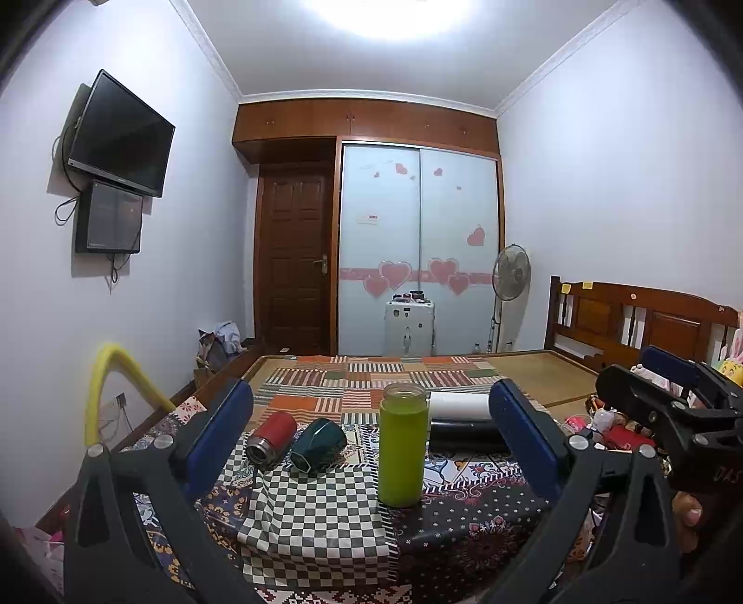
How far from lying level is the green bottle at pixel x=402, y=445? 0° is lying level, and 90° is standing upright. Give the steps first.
Ends: upper x=405, y=382; lower x=397, y=507
Axis, lower to upper (right, down, forward): (0.02, -1.00, -0.02)
Up: (0.01, -1.00, -0.07)
Result: 87°

